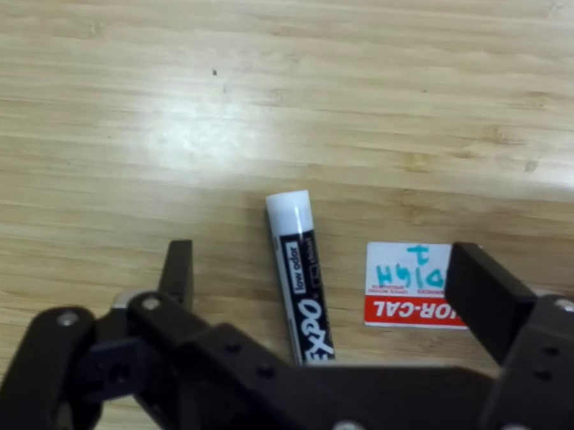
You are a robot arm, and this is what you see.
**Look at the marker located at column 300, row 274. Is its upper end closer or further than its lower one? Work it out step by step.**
Ends: upper column 287, row 192; lower column 315, row 363
Axis, lower to upper (right, down, forward): [-0.16, -0.98, -0.10]
Result: closer

